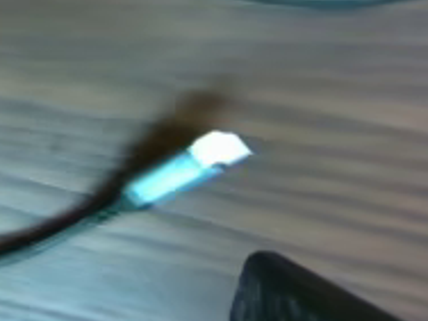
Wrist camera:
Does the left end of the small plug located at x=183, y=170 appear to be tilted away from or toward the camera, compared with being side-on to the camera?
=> Away from the camera
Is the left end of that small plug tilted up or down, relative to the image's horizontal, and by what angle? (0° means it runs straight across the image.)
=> Down by 28 degrees
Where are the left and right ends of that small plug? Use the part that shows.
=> x=125, y=201 and x=243, y=138
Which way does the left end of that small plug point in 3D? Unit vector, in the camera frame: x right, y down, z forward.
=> [-0.81, 0.49, 0.32]
